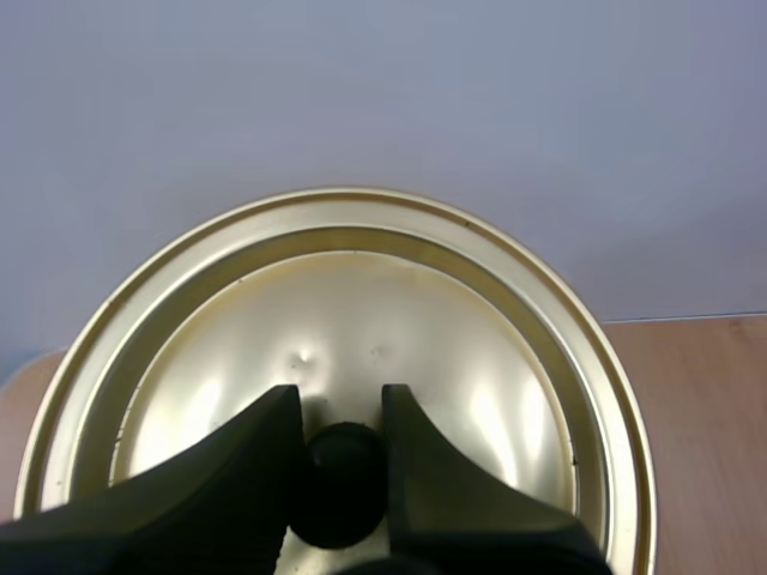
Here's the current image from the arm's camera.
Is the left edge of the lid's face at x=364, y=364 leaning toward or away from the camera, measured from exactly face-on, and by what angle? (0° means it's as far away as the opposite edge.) 4° away
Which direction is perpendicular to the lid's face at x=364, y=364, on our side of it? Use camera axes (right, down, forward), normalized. [-0.03, -0.28, -0.96]
